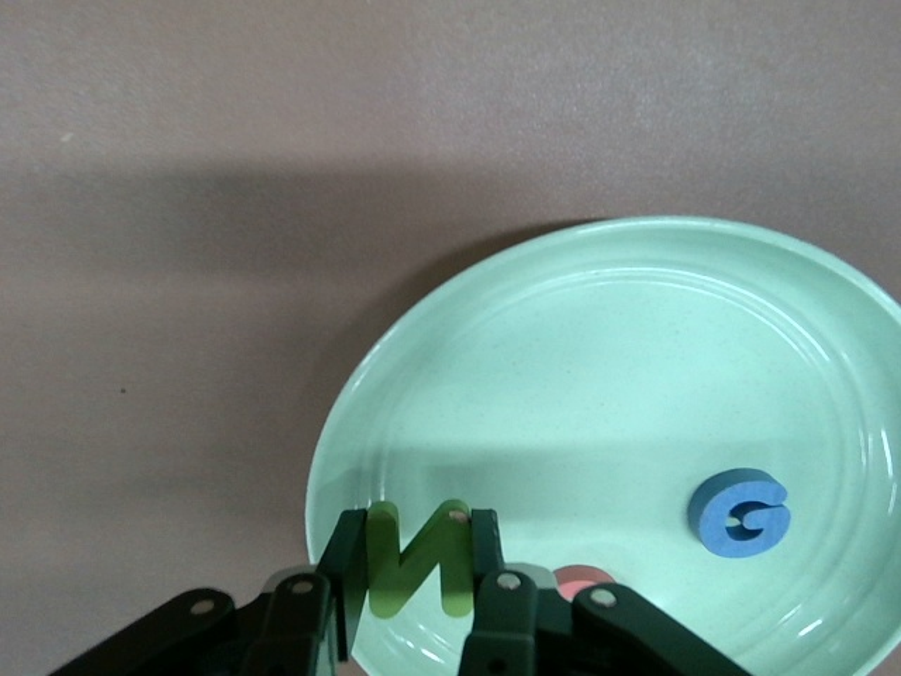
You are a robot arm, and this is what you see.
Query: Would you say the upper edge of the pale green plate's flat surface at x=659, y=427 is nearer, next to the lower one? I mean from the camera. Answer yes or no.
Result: yes
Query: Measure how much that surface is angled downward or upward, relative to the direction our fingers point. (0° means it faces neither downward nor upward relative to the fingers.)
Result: 11° downward
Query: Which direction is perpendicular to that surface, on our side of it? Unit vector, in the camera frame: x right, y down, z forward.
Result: (-0.03, 0.30, -0.95)
